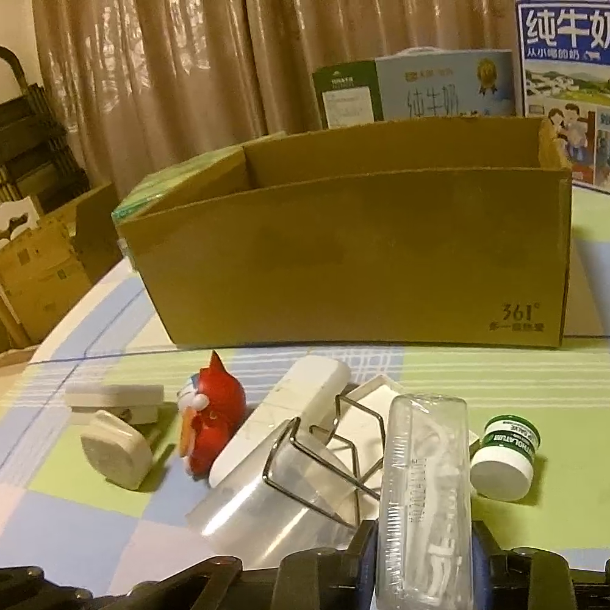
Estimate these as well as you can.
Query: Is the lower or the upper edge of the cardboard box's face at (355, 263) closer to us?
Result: Upper.
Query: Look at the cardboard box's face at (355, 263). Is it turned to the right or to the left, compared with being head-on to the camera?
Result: Left.
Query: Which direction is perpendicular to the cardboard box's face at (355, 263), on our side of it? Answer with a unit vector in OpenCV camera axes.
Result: x=-0.35, y=0.56, z=-0.75
